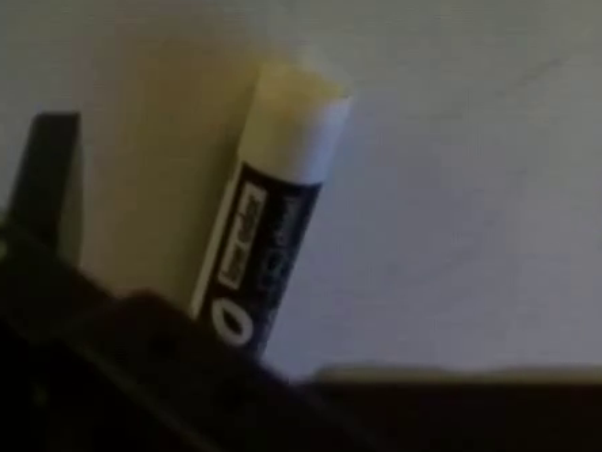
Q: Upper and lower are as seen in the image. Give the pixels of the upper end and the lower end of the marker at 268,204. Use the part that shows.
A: 307,69 and 226,344
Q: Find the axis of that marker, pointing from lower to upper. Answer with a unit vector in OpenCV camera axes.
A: x=0.29, y=-0.89, z=-0.34
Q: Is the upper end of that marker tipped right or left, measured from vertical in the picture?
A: Right
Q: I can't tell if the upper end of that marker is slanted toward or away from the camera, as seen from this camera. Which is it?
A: Toward
